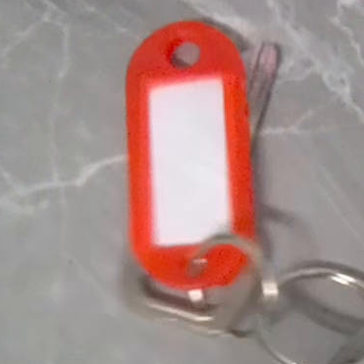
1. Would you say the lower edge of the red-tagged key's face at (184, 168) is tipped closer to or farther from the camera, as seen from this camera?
Closer
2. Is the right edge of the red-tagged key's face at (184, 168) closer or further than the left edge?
Closer
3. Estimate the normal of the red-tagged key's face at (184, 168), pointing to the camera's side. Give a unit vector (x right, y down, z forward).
[-0.27, -0.41, -0.87]
